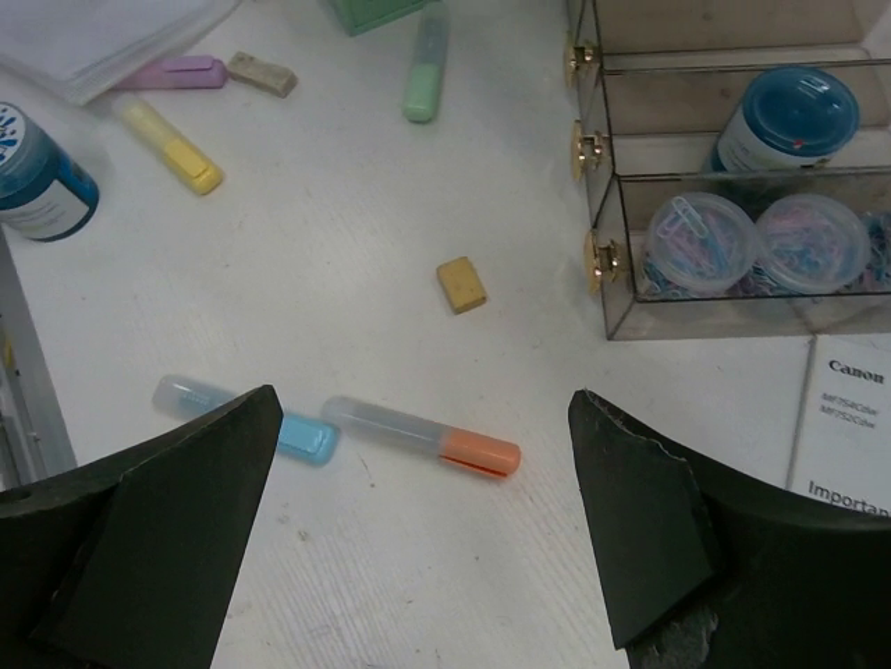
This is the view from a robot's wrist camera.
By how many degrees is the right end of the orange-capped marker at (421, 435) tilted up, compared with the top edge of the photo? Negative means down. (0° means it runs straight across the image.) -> -16
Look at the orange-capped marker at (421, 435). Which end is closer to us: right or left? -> right
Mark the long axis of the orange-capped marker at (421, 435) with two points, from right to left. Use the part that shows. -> (519, 464) and (323, 406)
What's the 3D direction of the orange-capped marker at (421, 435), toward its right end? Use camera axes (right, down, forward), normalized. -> (0.94, 0.22, -0.27)
